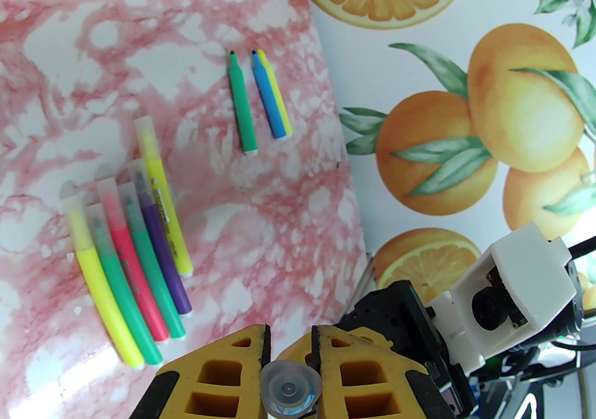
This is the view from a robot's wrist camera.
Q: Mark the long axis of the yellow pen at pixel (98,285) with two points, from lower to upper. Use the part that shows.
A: (139,368) and (69,197)
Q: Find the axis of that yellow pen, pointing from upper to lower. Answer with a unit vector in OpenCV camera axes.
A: x=0.22, y=0.95, z=0.21
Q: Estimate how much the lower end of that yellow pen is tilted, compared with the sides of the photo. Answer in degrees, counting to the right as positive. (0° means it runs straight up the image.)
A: 22
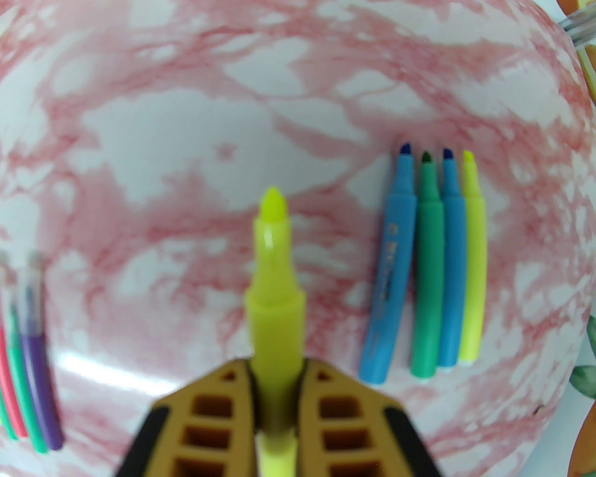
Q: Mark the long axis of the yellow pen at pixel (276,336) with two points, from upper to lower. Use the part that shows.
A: (275,187) and (277,476)
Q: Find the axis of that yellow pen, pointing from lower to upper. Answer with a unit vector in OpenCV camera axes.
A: x=0.01, y=-0.97, z=-0.24
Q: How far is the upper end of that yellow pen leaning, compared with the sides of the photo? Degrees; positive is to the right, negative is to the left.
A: -1
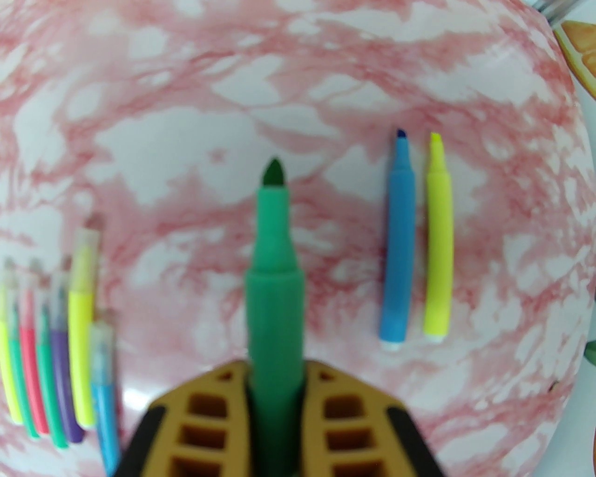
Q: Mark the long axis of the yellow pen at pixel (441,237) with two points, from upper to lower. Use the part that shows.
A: (434,132) and (434,341)
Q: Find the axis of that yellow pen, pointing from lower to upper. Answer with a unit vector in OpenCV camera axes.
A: x=0.03, y=-1.00, z=0.05
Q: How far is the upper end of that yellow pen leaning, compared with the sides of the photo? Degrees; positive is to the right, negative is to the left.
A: 0
